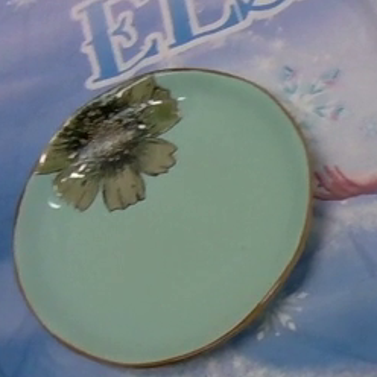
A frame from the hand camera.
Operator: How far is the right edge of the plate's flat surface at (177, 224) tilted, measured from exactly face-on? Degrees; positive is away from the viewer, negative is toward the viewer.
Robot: -31
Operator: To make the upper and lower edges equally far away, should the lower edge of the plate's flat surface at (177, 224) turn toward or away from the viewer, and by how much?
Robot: turn it away from the viewer by 26°
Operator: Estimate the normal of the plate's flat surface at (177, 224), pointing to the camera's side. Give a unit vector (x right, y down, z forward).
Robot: x=-0.46, y=-0.43, z=-0.78
